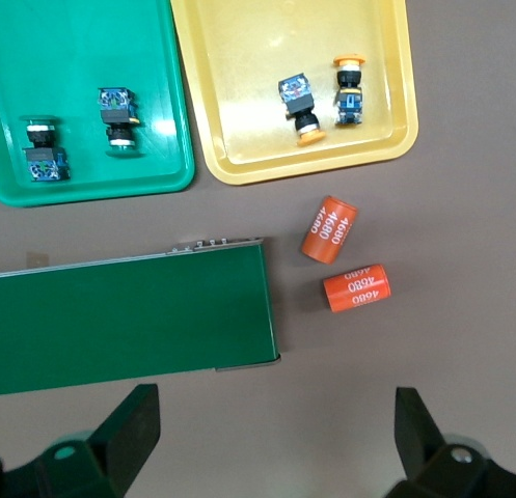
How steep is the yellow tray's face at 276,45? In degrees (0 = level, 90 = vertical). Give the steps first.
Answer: Normal (right, down, forward): x=-0.07, y=0.21, z=-0.97
Up: x=-0.08, y=0.21, z=-0.97
Result: 0°
